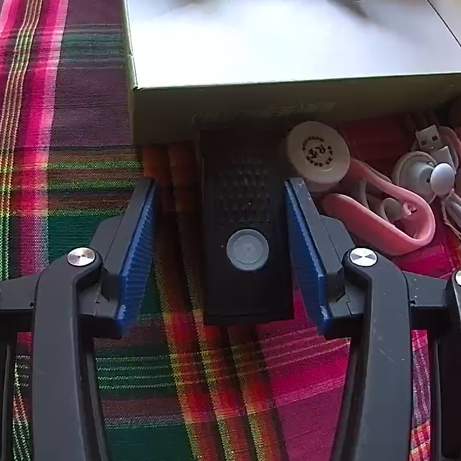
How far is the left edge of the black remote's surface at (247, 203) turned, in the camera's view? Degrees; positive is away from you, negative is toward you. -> -7
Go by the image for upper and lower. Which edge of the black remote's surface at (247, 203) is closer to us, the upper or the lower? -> lower
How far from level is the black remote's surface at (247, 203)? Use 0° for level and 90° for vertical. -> 8 deg
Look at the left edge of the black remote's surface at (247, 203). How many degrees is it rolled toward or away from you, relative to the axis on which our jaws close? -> 2 deg toward
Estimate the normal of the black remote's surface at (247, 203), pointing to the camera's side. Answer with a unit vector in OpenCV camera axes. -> (0.07, -0.27, -0.96)
